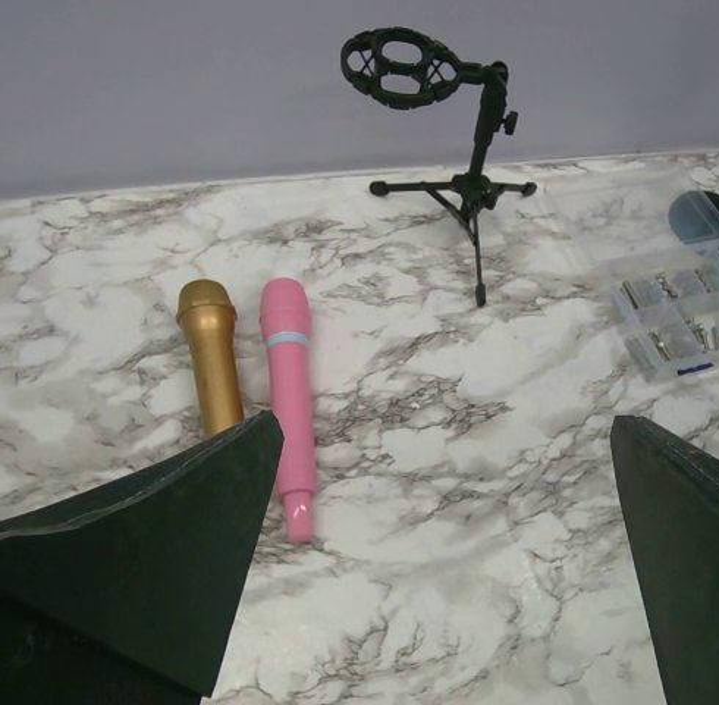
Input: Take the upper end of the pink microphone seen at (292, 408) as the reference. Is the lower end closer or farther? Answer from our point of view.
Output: Closer
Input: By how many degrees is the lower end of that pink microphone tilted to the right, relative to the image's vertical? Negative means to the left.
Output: 4
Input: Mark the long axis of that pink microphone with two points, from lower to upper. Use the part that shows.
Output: (302, 541) and (283, 278)
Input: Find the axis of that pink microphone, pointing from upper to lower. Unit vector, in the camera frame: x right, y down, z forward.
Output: x=0.11, y=0.88, z=-0.46
